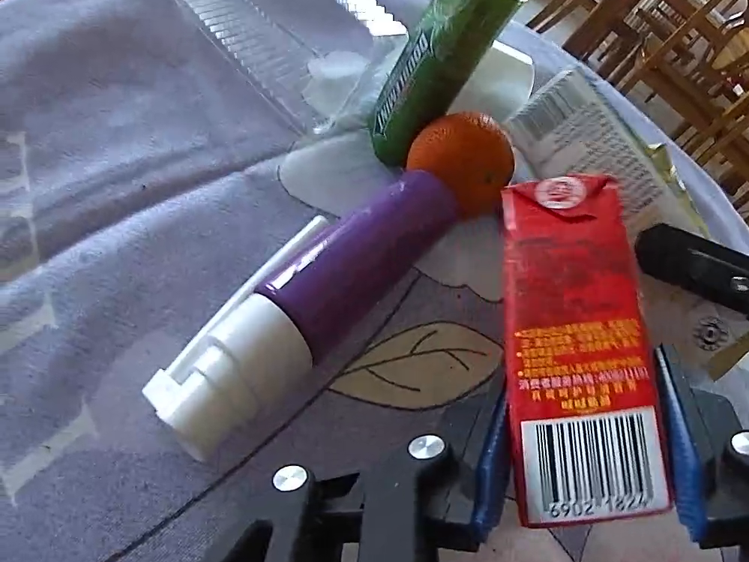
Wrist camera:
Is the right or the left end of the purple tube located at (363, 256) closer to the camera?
The left end.

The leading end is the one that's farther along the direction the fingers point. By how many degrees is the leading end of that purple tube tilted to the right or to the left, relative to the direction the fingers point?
17° to the right.

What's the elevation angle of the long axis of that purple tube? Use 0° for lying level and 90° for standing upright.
0°.

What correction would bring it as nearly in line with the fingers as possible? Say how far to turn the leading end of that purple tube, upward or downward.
Turn it 18° downward.

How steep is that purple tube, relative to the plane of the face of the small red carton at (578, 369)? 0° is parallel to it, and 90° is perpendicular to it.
25°.

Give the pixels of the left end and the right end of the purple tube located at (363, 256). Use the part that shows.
(285, 331) and (446, 185)

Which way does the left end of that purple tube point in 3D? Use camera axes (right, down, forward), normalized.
x=-0.60, y=0.57, z=-0.56

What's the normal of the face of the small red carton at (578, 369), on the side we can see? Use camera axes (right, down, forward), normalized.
x=-0.38, y=-0.46, z=-0.80

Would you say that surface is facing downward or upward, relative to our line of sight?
Upward.

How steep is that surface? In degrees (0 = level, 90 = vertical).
39°.

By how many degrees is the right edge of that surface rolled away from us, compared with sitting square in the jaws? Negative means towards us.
0

